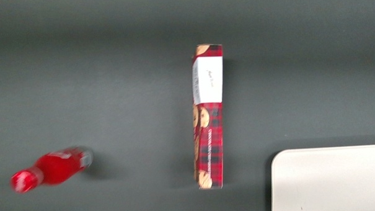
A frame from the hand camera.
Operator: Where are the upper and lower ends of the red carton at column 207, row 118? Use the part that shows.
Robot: column 206, row 44 and column 208, row 188
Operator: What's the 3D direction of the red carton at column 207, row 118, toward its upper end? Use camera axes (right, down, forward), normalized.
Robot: [-0.03, -1.00, 0.07]
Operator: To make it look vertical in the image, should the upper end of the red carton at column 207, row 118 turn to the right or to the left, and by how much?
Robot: Turn it 1° to the right
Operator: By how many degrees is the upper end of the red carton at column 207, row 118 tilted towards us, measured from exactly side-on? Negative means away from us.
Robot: -1
